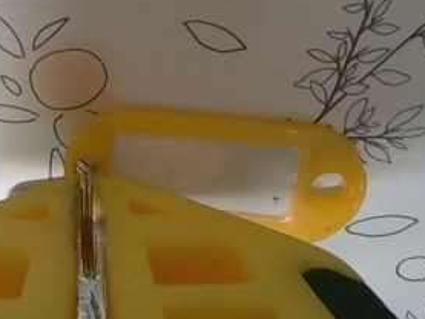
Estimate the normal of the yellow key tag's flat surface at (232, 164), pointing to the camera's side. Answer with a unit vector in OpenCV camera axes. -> x=0.09, y=0.57, z=-0.82
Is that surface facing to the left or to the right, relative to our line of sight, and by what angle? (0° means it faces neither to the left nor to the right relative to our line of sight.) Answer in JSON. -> {"direction": "right", "degrees": 8}
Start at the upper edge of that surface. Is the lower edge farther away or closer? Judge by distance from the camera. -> Farther away.
